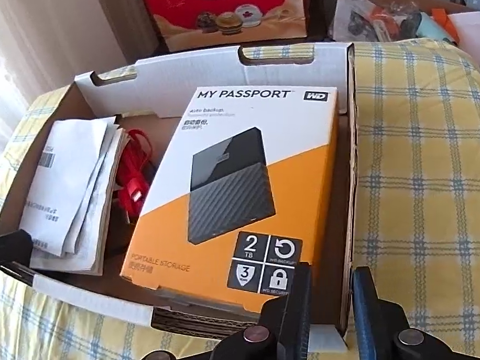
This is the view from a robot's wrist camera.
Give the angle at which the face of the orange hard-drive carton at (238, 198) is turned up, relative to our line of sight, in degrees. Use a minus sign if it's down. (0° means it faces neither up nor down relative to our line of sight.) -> 31
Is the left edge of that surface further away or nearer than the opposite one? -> further away
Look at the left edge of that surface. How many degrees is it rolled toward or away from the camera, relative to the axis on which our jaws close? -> 2 degrees away from the camera
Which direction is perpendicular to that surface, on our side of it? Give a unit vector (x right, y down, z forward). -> x=-0.26, y=-0.54, z=-0.80
